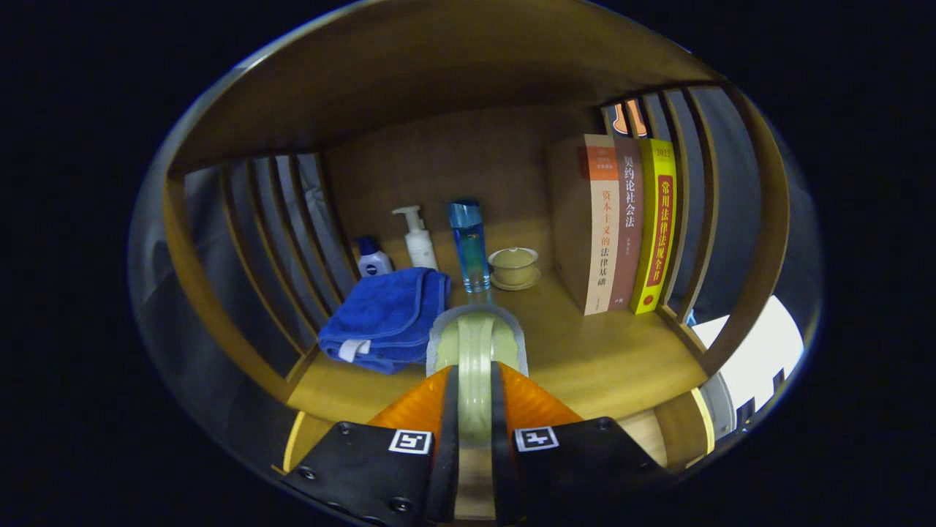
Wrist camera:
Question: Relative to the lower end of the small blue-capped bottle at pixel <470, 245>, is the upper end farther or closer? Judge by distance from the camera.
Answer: closer

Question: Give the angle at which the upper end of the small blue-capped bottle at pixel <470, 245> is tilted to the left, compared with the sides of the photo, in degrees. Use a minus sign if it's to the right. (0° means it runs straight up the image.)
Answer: 11

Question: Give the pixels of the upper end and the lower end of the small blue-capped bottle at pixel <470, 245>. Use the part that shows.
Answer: <461, 199> and <479, 291>

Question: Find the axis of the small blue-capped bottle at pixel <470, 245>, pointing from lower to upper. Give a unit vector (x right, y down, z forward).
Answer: [-0.15, -0.87, -0.47]

